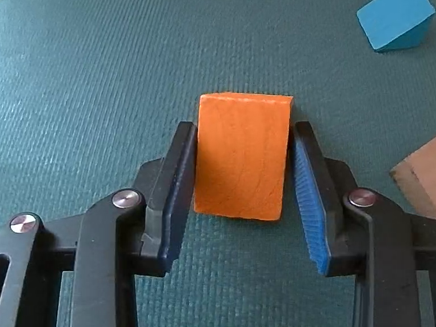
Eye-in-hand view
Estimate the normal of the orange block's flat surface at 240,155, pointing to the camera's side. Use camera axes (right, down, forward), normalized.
x=-0.18, y=0.26, z=-0.95
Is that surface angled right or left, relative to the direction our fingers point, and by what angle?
7° left
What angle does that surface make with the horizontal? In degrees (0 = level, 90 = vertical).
38°
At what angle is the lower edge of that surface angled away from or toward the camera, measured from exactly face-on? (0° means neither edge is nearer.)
14° away from the camera
